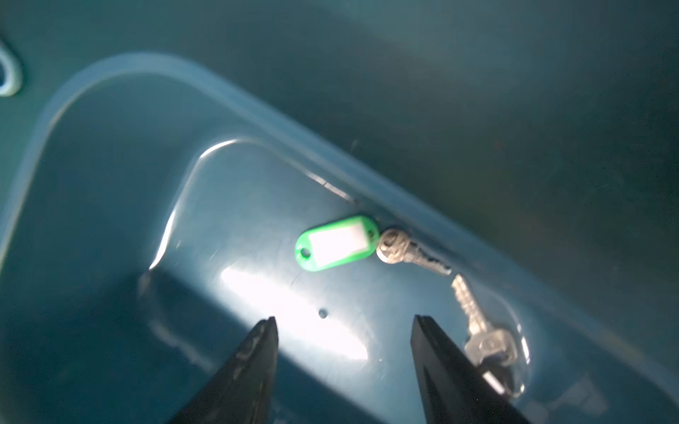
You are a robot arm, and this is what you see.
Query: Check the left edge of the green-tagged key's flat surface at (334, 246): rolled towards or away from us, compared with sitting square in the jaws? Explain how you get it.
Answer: Normal (right, down, forward): (-0.15, 0.14, -0.98)
Line between the fingertips: (1.00, 0.01, 0.00)
Result: away from us
